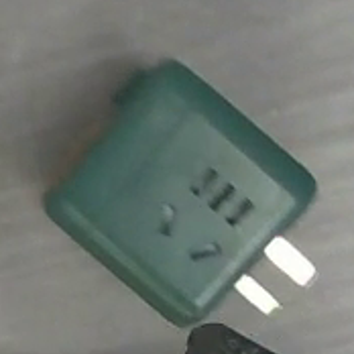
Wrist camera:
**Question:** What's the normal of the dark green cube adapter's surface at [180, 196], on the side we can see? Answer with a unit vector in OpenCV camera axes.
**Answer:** (0.13, 0.06, -0.99)

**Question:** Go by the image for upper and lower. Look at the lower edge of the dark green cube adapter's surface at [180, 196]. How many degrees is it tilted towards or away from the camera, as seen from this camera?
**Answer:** 5° away

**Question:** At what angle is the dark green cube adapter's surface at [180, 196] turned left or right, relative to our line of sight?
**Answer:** 8° right

